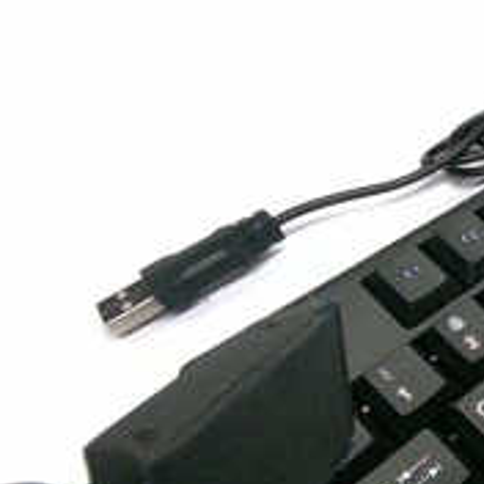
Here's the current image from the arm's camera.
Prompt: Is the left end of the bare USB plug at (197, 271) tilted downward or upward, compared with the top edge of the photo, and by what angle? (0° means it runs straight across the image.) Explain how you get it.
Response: Ends: left (107, 324); right (276, 223)
Result: 31° down

